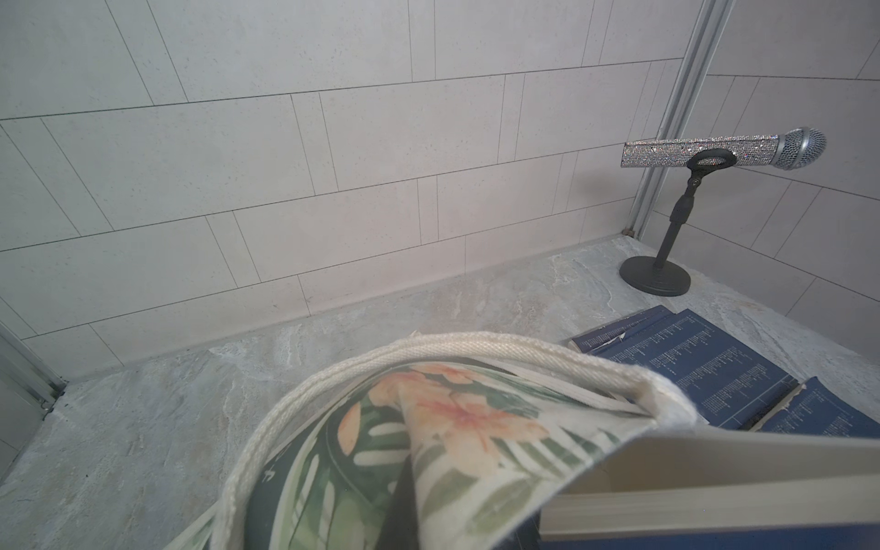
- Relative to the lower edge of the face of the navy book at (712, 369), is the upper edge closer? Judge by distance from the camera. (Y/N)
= N
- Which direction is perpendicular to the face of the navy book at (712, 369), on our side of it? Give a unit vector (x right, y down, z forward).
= [-0.03, -0.83, -0.56]
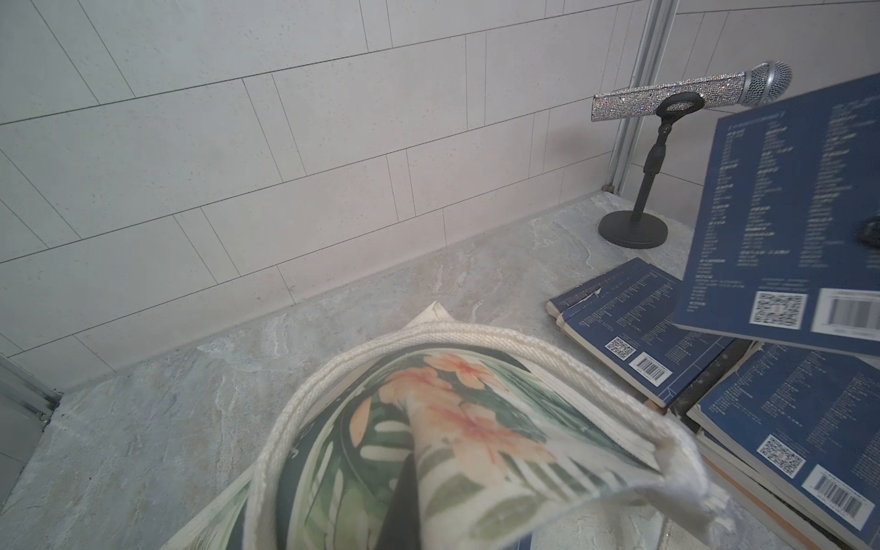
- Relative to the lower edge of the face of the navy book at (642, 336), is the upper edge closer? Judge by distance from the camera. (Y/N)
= N
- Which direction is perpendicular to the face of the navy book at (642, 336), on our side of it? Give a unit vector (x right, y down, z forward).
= [-0.10, -0.76, -0.64]
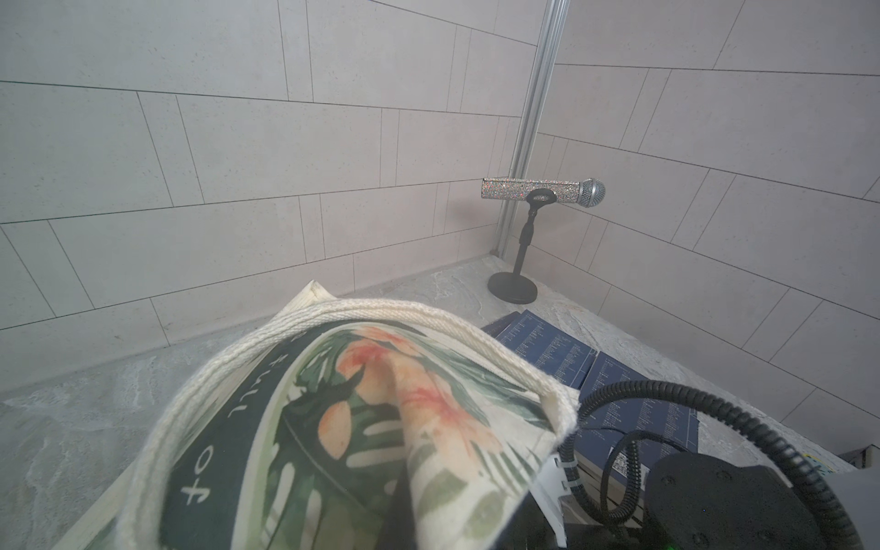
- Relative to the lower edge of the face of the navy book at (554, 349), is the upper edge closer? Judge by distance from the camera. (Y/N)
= N
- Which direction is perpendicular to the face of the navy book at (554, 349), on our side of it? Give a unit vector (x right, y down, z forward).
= [0.14, -0.85, -0.50]
